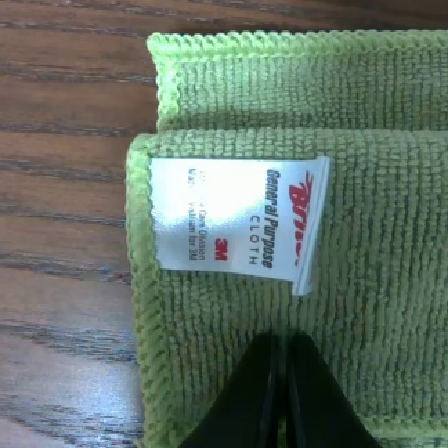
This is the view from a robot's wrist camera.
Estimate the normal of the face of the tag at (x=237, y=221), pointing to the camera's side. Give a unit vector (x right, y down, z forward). (-0.21, 0.25, -0.94)
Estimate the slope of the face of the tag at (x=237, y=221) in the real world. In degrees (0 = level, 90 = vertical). 15 deg.
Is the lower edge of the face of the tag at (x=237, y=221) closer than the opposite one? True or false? False.
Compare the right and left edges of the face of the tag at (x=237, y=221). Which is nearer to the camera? The right edge.
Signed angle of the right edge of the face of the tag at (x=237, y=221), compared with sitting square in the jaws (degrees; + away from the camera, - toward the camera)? -5
